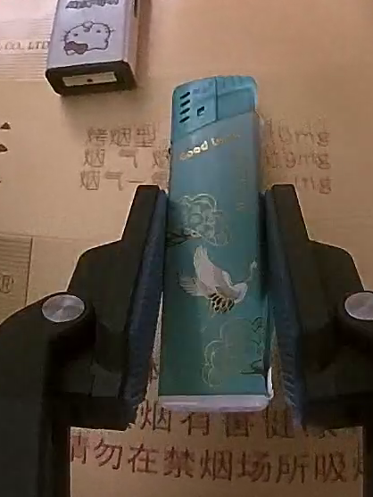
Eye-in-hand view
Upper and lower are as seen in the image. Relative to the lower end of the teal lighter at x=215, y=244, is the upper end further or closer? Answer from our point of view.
further
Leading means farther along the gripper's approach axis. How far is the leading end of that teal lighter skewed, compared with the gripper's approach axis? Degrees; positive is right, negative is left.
1
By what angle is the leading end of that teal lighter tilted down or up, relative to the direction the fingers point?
up by 33 degrees
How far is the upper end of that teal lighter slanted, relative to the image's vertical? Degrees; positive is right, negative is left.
1
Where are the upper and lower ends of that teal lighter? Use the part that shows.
x=218, y=75 and x=211, y=411
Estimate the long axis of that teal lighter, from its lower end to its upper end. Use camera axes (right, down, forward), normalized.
[0.04, -0.92, 0.39]
